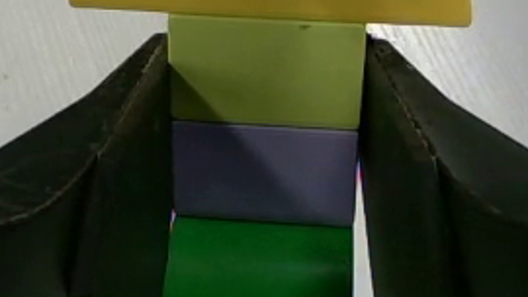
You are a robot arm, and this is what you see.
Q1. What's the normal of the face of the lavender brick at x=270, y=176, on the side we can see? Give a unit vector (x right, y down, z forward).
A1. (-0.06, 0.48, -0.88)

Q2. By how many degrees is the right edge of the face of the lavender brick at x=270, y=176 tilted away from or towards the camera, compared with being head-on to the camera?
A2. Towards the camera by 3°.

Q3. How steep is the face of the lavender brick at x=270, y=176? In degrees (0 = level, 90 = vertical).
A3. 39°.

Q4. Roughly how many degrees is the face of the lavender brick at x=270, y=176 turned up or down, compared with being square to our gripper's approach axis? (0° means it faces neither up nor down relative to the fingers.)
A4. Up by 35°.

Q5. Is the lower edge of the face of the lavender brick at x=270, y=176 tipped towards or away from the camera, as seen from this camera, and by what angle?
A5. Away from the camera by 30°.

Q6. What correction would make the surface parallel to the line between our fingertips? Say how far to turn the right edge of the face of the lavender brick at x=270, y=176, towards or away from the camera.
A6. Turn it away from the camera by 2°.

